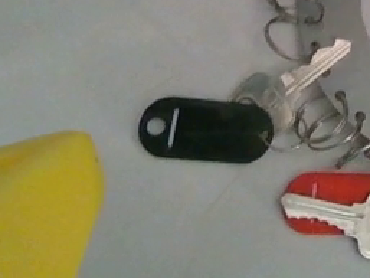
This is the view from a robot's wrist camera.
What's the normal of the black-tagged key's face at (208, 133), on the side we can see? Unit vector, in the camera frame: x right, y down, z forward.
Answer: x=0.05, y=-0.04, z=-1.00
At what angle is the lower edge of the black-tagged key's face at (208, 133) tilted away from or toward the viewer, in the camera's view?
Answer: 3 degrees toward.
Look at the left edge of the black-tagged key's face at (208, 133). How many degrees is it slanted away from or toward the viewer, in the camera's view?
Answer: 5 degrees toward.
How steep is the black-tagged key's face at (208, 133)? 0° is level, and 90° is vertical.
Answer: 3 degrees.
